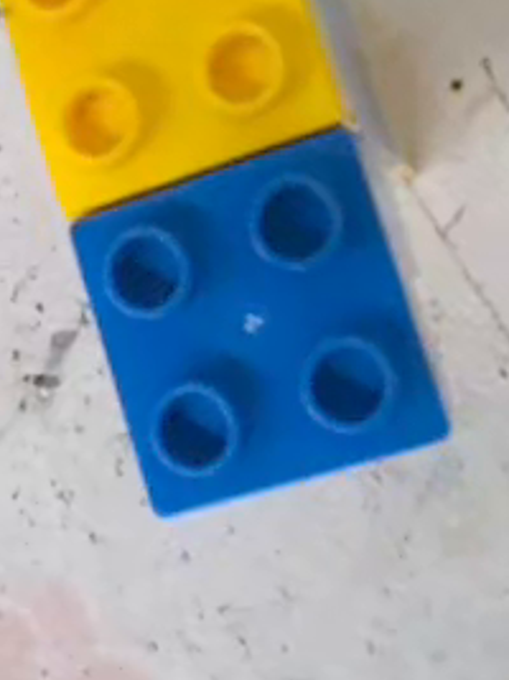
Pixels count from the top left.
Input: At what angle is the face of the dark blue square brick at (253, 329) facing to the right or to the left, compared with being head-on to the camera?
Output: 5° left
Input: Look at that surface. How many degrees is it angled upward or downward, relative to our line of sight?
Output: 1° down
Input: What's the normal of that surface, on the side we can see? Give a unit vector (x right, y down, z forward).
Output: [-0.08, 0.03, -1.00]
